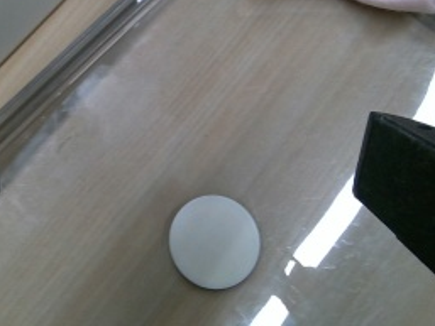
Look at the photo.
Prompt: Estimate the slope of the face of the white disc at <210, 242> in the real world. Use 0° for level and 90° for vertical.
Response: 2 degrees.

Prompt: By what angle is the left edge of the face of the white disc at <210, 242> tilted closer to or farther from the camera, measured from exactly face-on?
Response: 6 degrees closer.

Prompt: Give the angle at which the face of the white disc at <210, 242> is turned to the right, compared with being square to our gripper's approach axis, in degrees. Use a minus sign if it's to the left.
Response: -4

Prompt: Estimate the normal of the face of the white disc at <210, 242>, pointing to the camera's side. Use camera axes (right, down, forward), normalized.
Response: x=0.12, y=-0.17, z=-0.98

